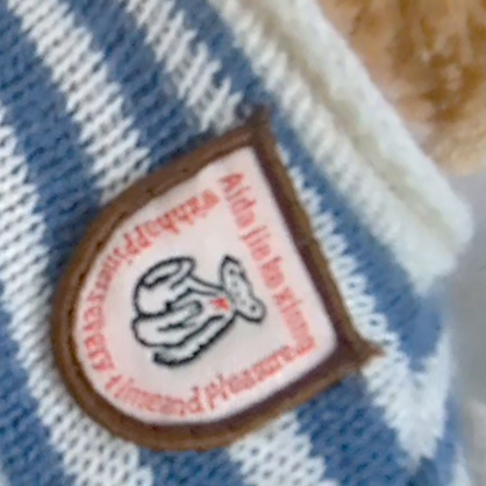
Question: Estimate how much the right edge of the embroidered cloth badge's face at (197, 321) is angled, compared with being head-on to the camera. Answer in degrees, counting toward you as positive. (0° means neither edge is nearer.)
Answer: -24

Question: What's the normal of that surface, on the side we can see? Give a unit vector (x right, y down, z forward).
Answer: x=0.46, y=-0.06, z=-0.89

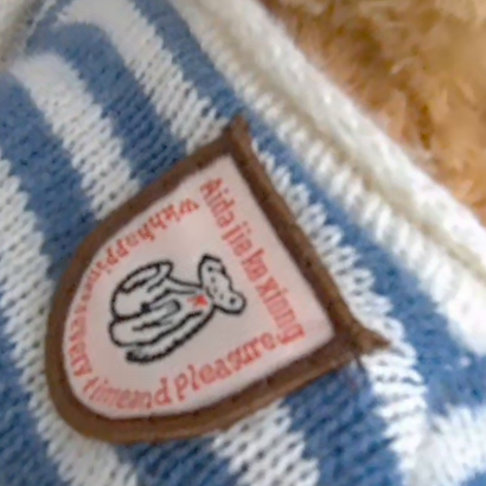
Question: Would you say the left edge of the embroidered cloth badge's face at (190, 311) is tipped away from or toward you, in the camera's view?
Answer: Away from me

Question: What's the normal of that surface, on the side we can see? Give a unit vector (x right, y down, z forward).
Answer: x=-0.15, y=-0.51, z=-0.85

